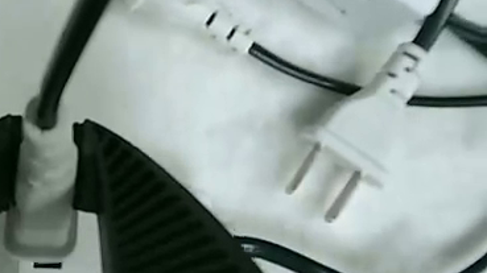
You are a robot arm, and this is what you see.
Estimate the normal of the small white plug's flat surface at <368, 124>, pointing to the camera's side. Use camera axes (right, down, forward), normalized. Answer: (0.30, -0.10, -0.95)
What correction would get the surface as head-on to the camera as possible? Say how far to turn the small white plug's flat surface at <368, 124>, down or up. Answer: Turn it down by 8°
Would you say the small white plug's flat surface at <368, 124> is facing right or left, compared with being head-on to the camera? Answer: Right
